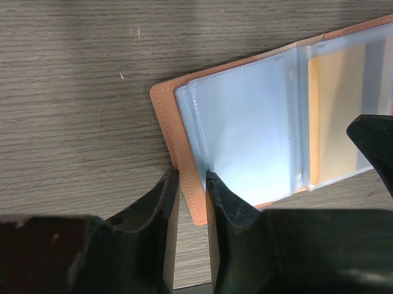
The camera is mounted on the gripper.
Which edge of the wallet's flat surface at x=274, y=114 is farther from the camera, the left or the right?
the right edge

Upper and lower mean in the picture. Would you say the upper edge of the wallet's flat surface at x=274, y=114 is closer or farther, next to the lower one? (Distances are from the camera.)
closer

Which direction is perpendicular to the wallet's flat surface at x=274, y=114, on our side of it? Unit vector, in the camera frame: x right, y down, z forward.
x=0.18, y=0.38, z=-0.91

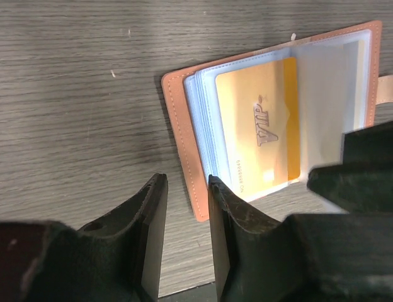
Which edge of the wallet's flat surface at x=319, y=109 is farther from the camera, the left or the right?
the right edge

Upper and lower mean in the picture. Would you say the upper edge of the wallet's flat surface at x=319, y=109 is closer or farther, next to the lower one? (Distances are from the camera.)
closer

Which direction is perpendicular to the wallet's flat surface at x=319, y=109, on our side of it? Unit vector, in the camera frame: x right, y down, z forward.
x=0.37, y=0.28, z=-0.89

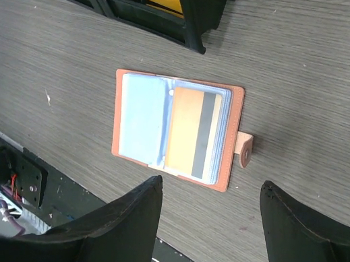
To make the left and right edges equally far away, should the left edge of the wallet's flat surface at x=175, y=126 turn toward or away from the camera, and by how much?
turn it 35 deg toward the camera

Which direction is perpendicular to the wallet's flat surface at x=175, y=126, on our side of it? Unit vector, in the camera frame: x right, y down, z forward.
x=-0.58, y=0.07, z=-0.81

